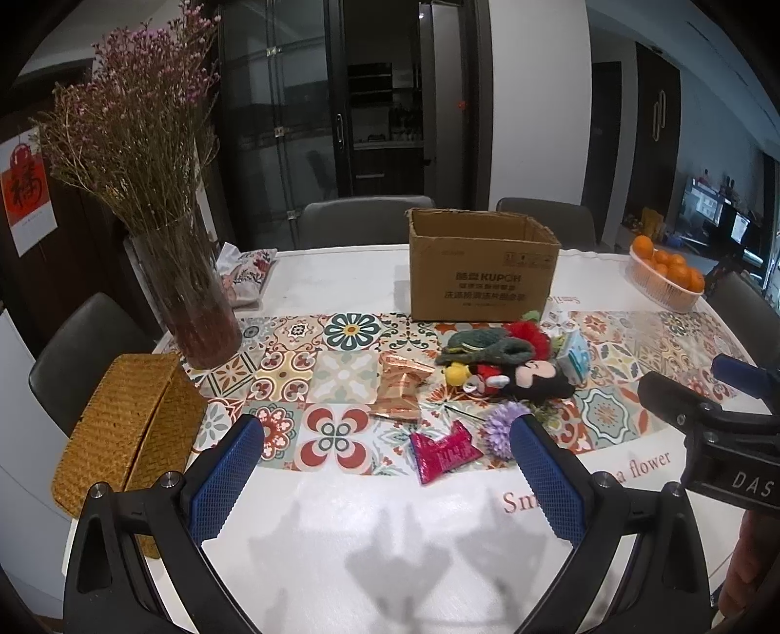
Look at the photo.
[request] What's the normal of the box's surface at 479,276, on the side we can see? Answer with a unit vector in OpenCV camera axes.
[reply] x=-0.06, y=0.61, z=-0.79
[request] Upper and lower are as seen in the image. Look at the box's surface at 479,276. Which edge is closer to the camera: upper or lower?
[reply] The upper edge.
